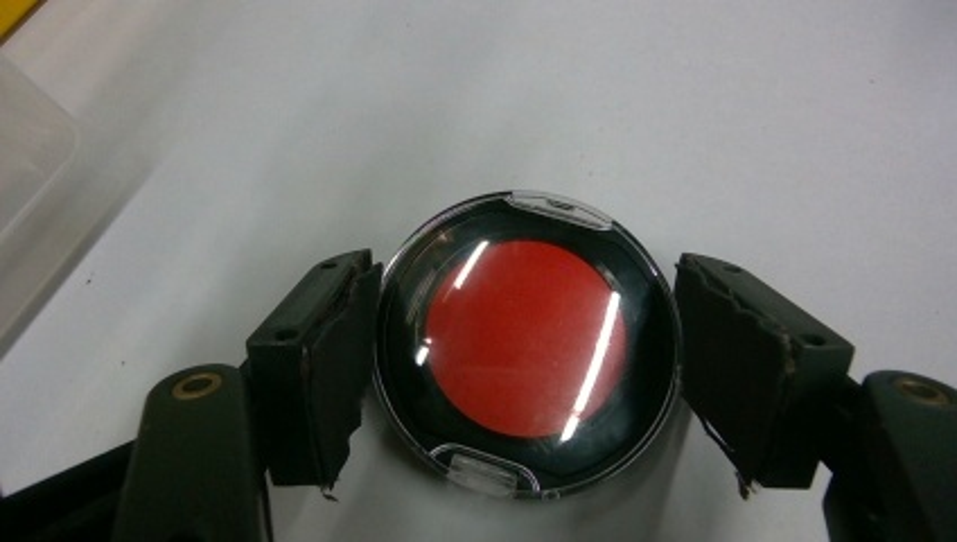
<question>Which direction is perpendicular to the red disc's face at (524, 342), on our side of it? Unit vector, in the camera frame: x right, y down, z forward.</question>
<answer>(0.03, -0.39, -0.92)</answer>
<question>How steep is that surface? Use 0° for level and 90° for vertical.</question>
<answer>3 degrees</answer>
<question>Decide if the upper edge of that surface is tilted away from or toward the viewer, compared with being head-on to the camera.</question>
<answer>Away</answer>
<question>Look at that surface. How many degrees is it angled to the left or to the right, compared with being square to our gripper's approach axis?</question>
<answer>3 degrees right</answer>
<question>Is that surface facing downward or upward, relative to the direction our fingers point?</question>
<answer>Up</answer>
